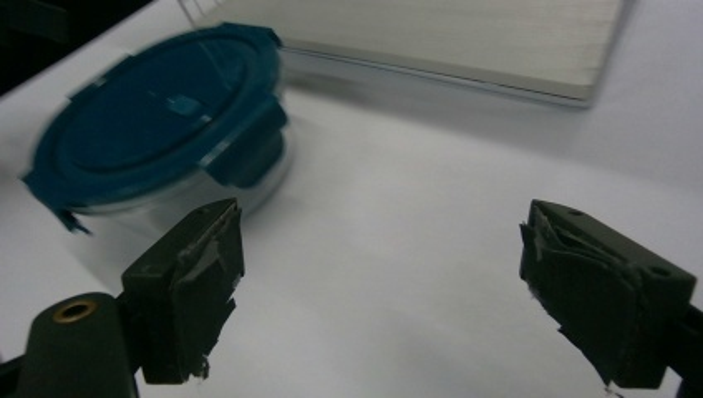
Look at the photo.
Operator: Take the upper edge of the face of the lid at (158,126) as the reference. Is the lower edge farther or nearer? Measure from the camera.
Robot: nearer
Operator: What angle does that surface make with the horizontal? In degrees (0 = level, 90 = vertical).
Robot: 0°
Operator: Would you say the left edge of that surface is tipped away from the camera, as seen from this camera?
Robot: yes
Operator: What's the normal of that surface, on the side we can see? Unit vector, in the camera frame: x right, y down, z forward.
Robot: (-0.23, -0.57, -0.79)
